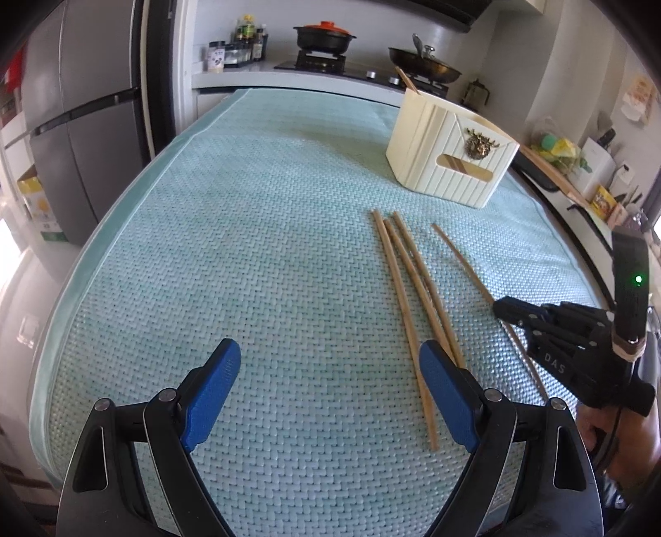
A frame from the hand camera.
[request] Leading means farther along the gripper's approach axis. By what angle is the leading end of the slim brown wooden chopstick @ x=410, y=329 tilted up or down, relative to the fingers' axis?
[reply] up by 37 deg
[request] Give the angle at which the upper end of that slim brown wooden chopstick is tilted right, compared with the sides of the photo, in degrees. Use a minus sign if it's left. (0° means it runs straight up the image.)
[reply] -14
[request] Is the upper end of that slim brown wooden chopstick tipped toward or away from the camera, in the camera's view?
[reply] away
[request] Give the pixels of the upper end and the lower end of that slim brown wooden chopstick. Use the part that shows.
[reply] x=375, y=209 and x=434, y=450
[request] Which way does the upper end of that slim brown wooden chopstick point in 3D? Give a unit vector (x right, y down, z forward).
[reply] x=-0.08, y=-0.78, z=0.62
